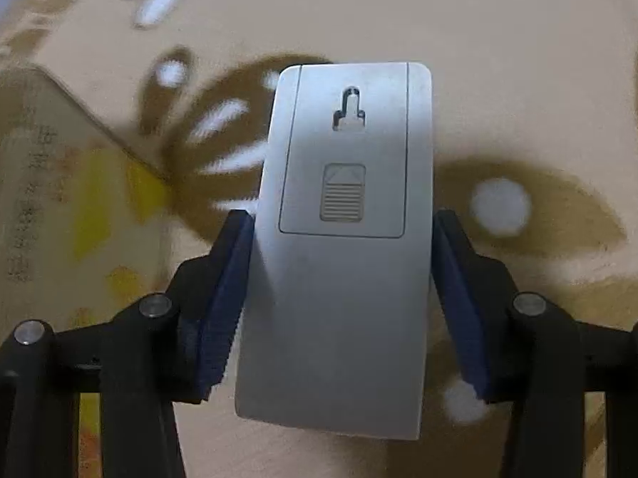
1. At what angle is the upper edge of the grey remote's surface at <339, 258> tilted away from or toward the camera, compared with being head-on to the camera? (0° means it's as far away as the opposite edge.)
Away from the camera by 6 degrees.
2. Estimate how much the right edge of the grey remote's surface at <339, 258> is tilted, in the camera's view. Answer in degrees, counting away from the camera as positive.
-8
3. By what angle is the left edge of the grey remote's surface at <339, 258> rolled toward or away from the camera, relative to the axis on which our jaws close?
Away from the camera by 8 degrees.
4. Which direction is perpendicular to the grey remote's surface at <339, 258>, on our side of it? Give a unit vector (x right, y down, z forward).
[-0.18, -0.15, -0.97]
